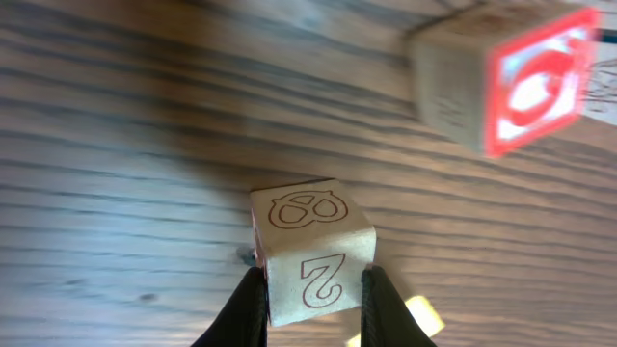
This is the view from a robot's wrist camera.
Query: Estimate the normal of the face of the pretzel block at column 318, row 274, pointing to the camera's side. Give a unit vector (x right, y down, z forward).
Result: (0.28, 0.44, -0.85)
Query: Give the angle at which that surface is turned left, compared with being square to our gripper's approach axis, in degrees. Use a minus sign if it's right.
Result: -17
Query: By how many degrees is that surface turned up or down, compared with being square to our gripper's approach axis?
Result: Down by 1 degree.
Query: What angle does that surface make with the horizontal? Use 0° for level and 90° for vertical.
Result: 3 degrees.
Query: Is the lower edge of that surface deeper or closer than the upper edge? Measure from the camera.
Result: Deeper.
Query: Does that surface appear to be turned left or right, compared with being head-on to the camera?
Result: Right.
